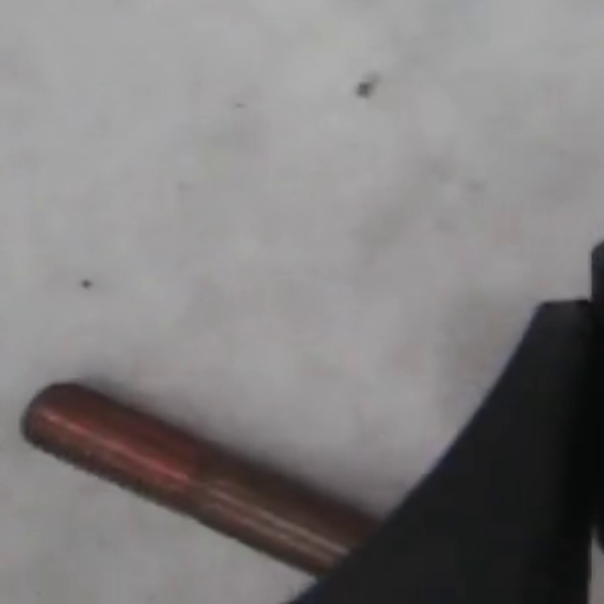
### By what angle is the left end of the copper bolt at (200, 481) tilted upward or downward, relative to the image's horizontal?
26 degrees up

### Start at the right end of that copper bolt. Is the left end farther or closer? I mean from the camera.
farther

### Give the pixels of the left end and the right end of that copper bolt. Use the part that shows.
(32, 400) and (359, 557)

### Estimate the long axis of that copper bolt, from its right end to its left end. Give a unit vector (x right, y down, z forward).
x=-0.86, y=-0.44, z=0.25

